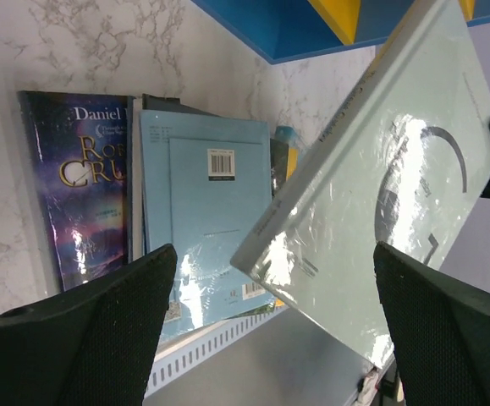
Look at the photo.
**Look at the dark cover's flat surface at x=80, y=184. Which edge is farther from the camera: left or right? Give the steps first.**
Normal (right, down, forward): x=0.70, y=0.10, z=-0.71
Result: right

